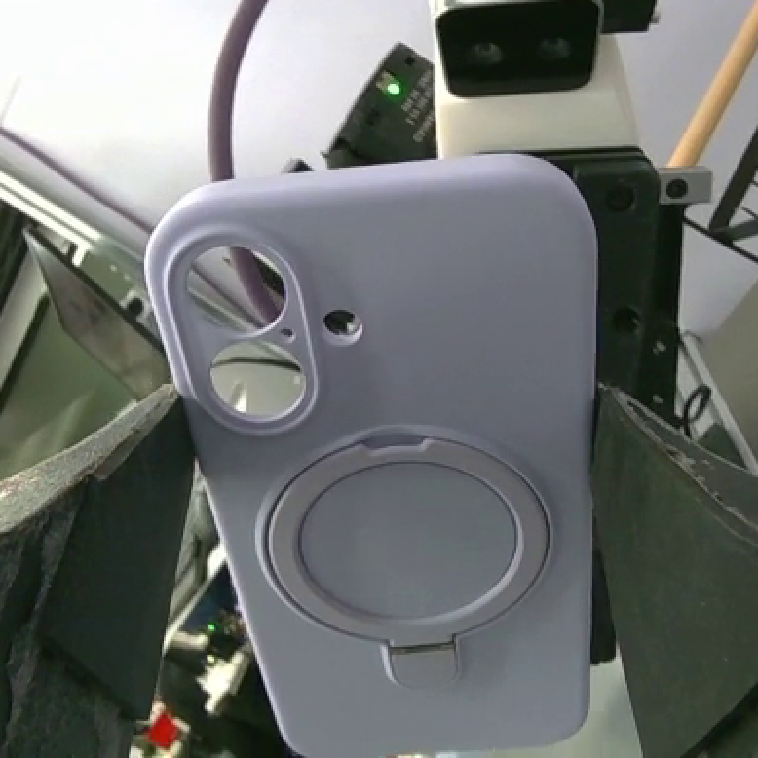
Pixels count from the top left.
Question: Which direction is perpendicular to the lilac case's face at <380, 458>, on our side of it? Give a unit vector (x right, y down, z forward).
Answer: [-0.03, 0.53, -0.85]

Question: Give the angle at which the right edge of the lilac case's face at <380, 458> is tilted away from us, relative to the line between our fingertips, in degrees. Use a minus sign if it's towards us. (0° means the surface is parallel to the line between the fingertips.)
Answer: 0

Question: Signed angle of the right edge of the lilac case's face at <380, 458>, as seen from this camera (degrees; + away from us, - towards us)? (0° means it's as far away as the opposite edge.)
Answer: -2

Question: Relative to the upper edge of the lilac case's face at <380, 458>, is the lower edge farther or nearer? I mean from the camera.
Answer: farther

